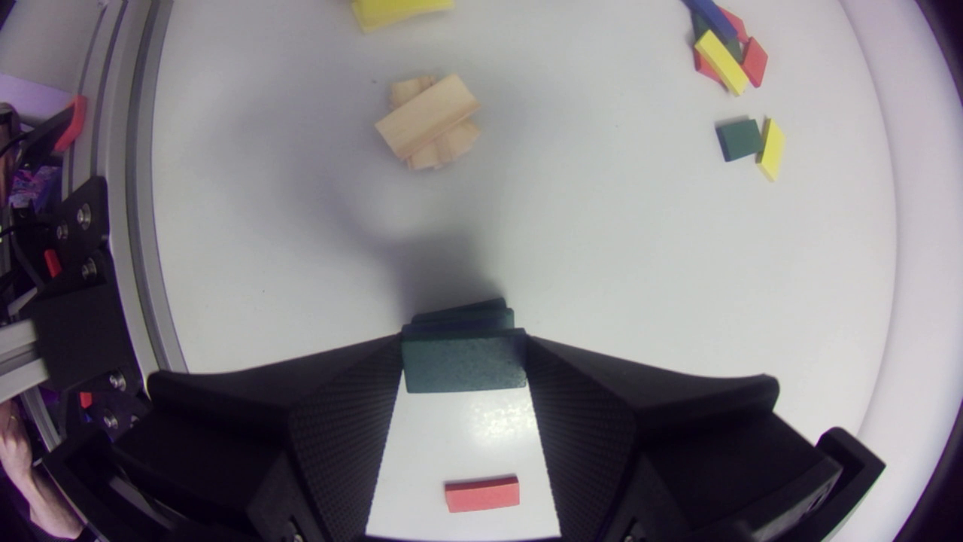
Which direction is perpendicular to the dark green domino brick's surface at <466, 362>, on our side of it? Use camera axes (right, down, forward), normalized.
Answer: [0.06, 0.26, -0.96]
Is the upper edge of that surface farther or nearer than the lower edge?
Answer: nearer
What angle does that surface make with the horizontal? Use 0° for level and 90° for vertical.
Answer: 7 deg
